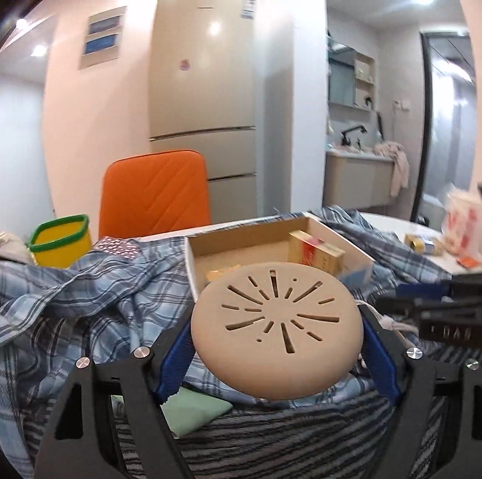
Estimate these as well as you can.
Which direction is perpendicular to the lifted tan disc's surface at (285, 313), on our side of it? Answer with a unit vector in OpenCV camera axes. (-0.05, -0.88, -0.47)
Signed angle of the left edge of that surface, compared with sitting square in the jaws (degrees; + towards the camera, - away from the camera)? 1
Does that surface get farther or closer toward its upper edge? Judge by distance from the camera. farther
